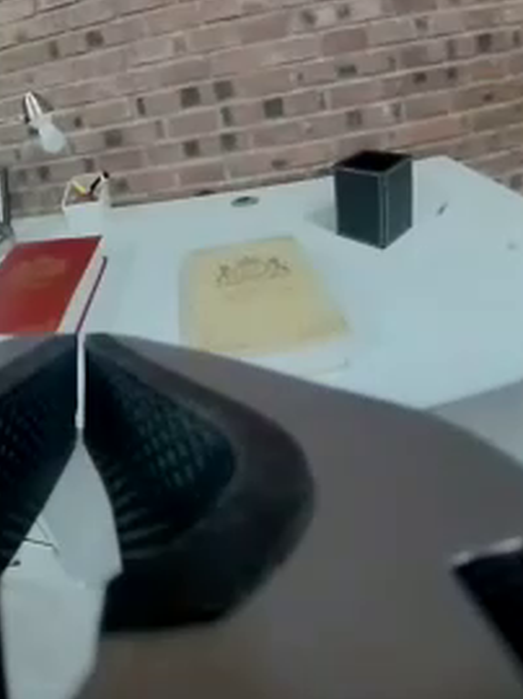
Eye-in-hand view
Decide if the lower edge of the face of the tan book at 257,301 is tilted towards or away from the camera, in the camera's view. Towards the camera.
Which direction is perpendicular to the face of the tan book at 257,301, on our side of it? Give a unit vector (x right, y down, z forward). (-0.04, -0.72, -0.70)
